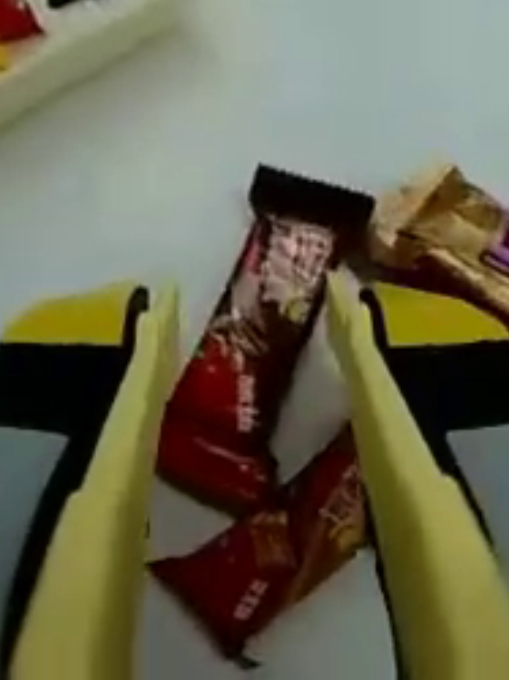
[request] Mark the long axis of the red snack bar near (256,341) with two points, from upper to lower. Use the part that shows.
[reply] (315,179) and (191,498)
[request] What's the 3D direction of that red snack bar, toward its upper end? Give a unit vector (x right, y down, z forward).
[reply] [0.34, -0.91, 0.24]
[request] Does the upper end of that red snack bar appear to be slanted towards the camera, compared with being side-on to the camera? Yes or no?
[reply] No.
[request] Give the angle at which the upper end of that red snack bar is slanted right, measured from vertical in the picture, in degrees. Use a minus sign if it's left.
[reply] 21
